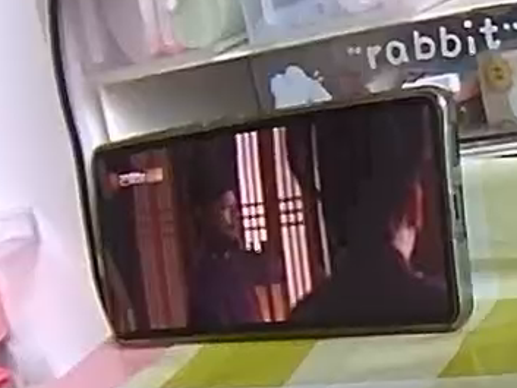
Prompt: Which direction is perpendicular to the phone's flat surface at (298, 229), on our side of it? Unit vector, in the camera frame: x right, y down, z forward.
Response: x=-0.60, y=0.09, z=-0.79

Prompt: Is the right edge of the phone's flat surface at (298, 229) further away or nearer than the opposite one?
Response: Nearer

